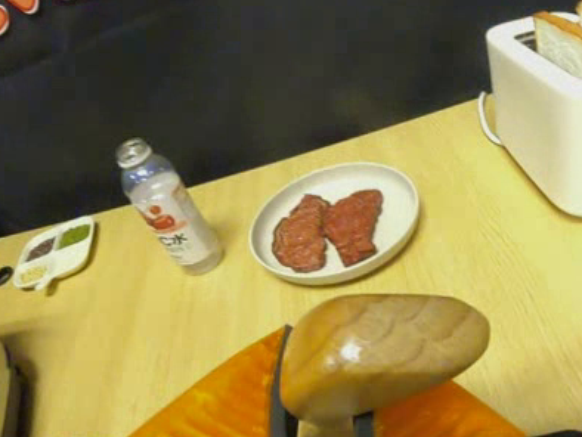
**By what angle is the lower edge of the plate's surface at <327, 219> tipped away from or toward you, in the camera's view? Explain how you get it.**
Normal (right, down, forward): x=-0.31, y=-0.69, z=-0.66
Result: 45 deg toward

